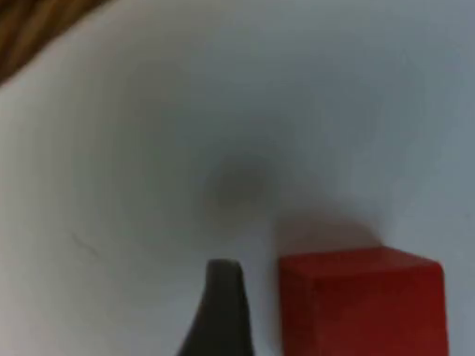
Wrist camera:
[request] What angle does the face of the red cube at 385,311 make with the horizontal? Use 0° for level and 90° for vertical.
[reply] 2 degrees
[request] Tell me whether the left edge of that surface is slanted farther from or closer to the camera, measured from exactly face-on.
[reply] closer
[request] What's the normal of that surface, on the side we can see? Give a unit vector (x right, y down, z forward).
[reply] x=0.19, y=-0.06, z=-0.98
